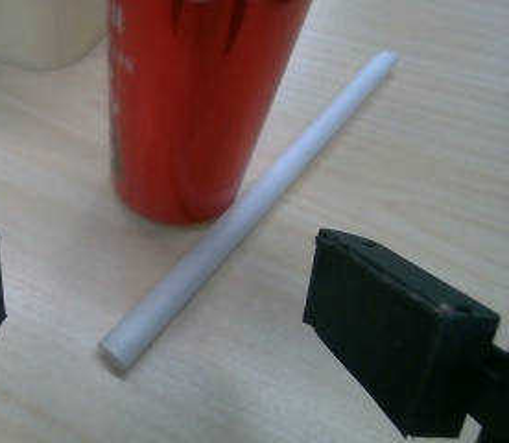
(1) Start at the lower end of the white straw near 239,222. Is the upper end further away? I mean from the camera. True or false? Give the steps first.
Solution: Ends: upper 393,52; lower 110,363
Axis, lower to upper (right, down, forward): (0.51, -0.61, 0.61)
Result: true
